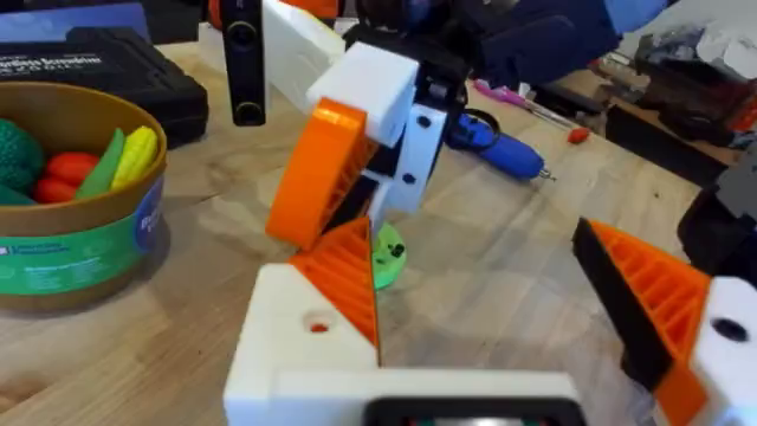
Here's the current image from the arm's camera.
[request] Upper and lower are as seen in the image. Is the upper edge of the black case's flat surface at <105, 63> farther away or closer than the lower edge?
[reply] farther away
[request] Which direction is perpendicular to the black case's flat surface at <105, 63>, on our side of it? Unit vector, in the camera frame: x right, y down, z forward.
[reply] x=0.28, y=-0.76, z=-0.59
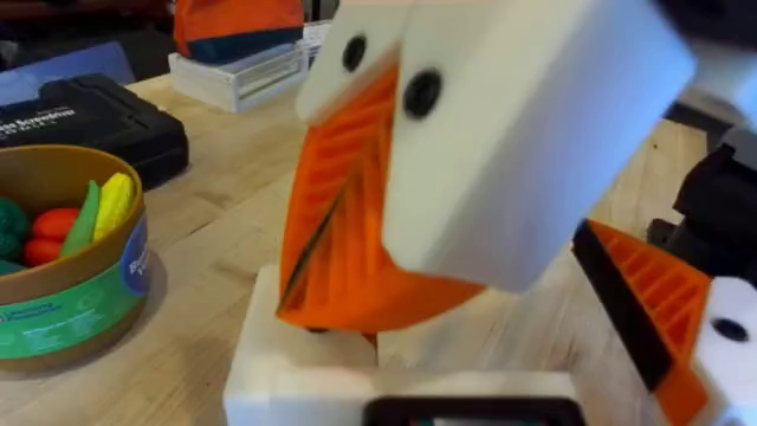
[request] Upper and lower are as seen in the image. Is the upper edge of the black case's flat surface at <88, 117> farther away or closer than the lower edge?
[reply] farther away
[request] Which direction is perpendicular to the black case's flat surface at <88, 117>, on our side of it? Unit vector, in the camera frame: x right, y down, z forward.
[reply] x=0.13, y=-0.78, z=-0.61
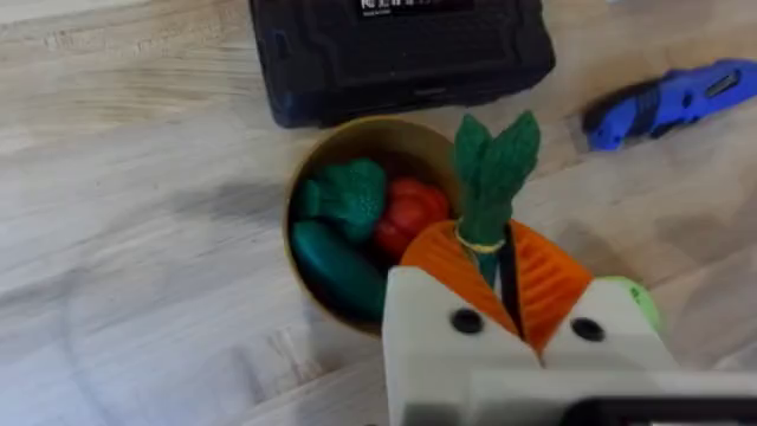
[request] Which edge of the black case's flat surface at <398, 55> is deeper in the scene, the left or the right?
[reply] the right edge
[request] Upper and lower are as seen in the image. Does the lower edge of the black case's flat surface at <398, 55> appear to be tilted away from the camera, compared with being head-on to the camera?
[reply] no
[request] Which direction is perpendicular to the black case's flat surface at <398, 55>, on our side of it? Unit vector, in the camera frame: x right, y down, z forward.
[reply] x=0.24, y=-0.12, z=-0.96
